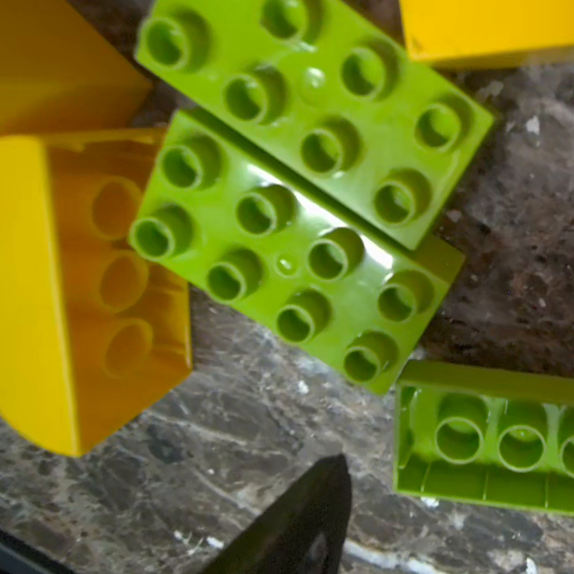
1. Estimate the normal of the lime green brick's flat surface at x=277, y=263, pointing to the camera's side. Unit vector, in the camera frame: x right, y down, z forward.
(-0.49, 0.35, -0.80)
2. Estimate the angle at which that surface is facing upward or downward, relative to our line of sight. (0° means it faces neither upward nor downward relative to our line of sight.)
Downward by 21°
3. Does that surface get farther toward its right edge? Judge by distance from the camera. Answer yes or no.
No
